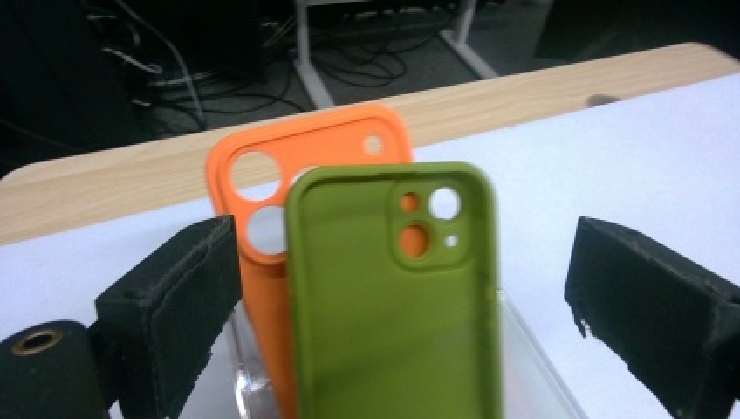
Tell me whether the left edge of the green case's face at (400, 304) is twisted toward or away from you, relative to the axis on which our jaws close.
toward me
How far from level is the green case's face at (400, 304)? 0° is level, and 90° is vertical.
42 deg
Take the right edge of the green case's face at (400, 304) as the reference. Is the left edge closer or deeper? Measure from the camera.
closer
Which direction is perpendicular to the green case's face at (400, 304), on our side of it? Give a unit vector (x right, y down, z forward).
x=0.23, y=0.04, z=-0.97
